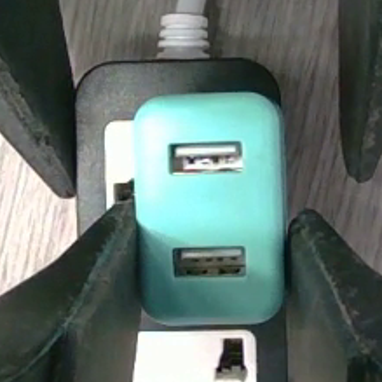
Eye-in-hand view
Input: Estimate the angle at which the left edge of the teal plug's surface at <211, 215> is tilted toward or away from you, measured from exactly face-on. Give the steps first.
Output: Normal (right, down, forward): (-0.07, 0.10, -0.99)
Result: 3° away.
